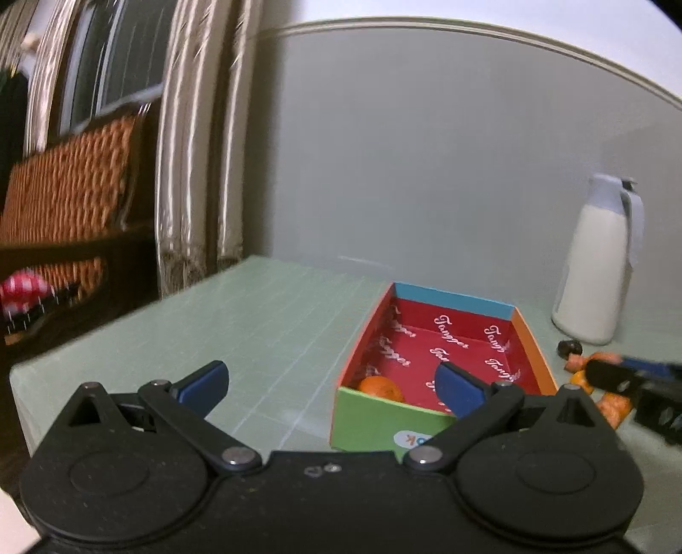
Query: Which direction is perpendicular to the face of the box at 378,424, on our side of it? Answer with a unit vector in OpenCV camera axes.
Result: x=-0.32, y=0.30, z=-0.90
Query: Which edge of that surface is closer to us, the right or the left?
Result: Right
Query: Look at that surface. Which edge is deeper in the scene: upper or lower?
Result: Lower
